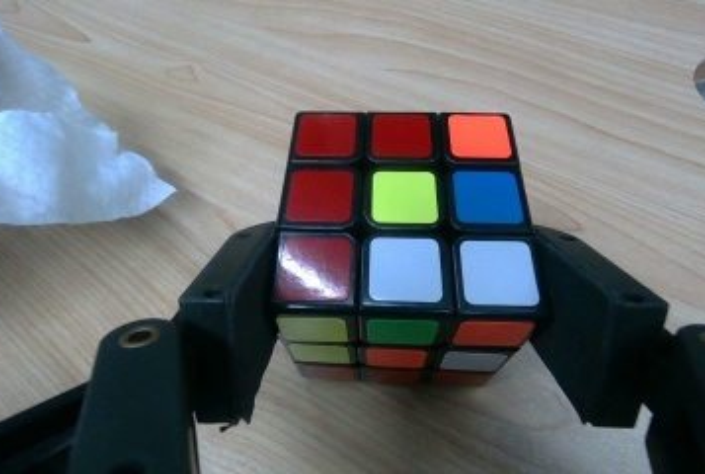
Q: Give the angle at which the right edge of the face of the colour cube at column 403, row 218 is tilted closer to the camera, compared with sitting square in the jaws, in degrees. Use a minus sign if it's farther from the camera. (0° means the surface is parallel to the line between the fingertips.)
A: 4
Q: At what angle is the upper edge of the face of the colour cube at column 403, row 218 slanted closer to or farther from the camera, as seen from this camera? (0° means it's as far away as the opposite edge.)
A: Farther from the camera by 32°
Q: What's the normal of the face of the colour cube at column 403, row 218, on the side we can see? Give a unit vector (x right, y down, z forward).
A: (-0.06, -0.49, -0.87)
